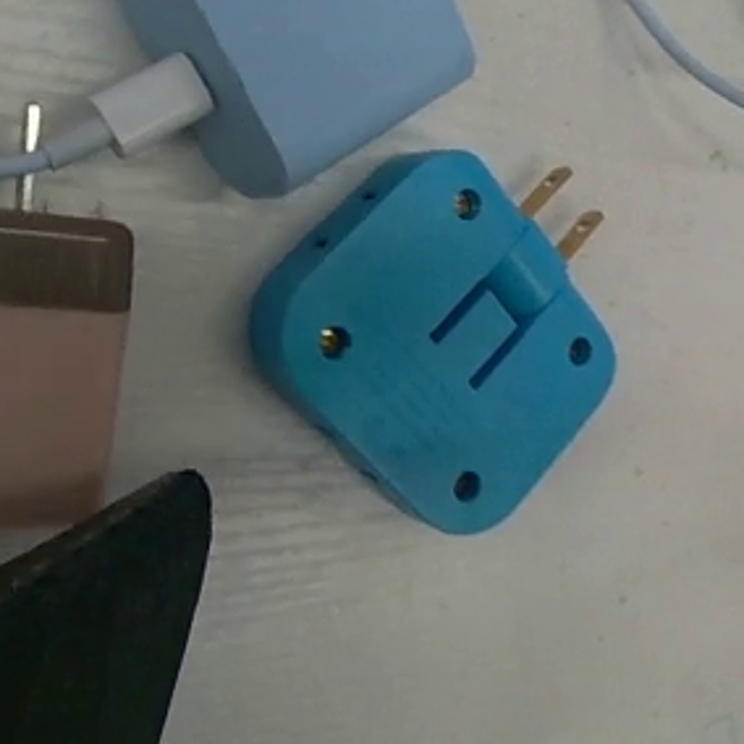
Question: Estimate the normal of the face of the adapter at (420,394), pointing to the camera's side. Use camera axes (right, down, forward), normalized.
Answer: (0.43, 0.14, -0.89)

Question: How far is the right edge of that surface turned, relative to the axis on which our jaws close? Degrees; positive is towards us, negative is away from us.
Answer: -35

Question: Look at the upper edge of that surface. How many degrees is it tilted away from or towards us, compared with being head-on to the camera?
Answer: towards by 10°

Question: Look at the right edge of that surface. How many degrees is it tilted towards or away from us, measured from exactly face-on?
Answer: away by 29°

